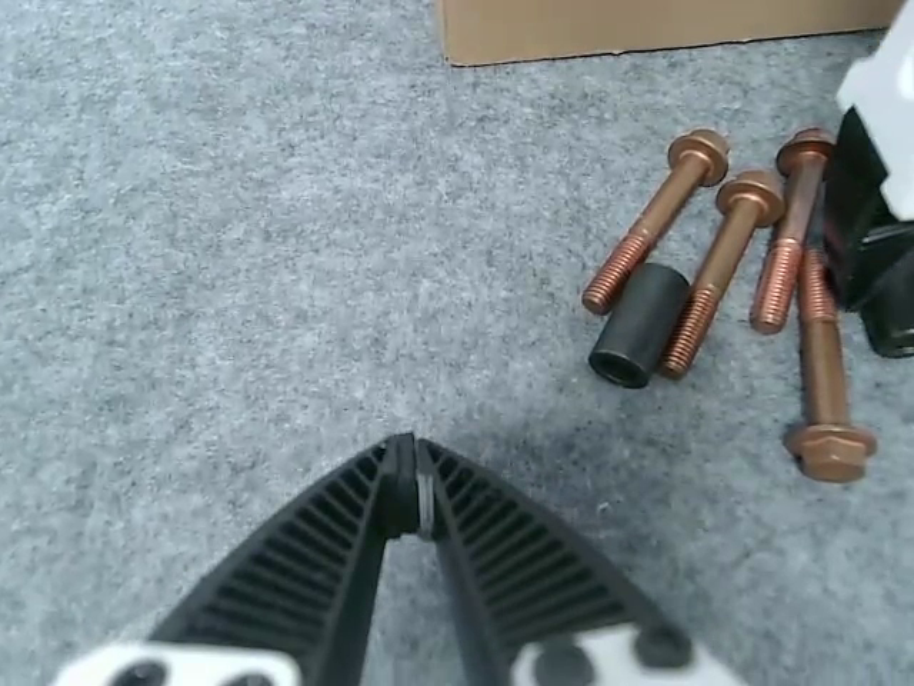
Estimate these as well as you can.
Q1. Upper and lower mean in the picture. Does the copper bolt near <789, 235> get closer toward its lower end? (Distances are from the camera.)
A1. Yes

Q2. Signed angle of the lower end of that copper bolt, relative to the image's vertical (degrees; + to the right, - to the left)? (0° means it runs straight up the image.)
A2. -13

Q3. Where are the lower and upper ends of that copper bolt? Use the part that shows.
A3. <765, 334> and <815, 128>

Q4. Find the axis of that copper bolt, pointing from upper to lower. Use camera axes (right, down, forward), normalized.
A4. x=-0.38, y=0.85, z=-0.37

